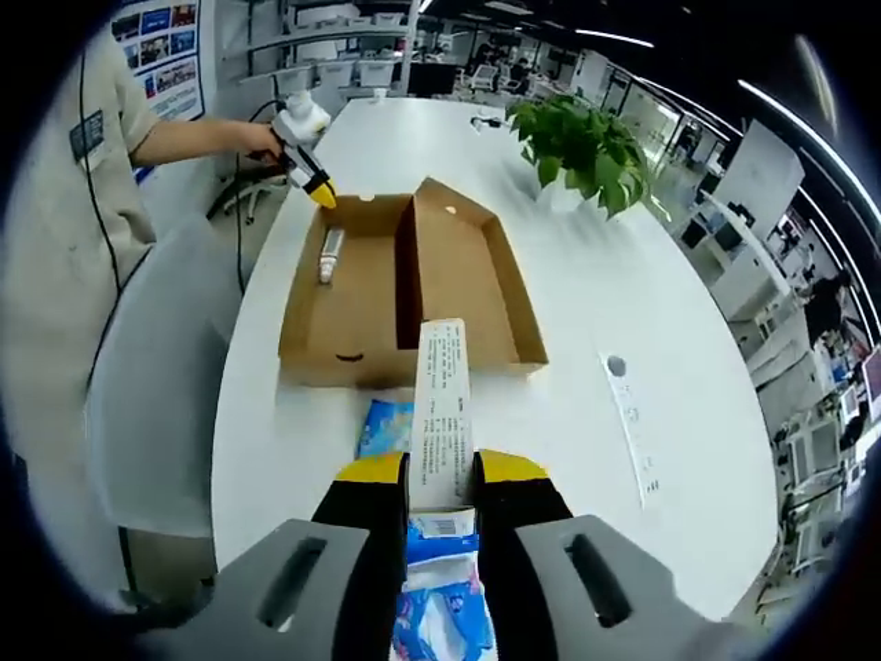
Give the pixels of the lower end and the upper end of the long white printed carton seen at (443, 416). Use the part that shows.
(438, 514) and (447, 318)

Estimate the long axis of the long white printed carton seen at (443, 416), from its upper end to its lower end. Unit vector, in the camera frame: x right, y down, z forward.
[-0.05, 0.69, -0.72]

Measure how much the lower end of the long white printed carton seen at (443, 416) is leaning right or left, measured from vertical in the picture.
left by 3 degrees

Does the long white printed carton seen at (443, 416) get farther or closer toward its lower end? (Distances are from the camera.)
closer

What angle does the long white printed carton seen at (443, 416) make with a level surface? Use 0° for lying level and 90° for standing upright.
12 degrees

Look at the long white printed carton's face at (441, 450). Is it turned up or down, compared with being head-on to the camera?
up

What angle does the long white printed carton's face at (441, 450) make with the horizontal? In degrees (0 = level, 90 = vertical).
16 degrees

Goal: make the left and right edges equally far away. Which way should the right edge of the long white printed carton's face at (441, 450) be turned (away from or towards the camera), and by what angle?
turn it away from the camera by 1 degree

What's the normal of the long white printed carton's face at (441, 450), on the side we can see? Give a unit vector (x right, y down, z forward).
[-0.02, -0.74, -0.67]

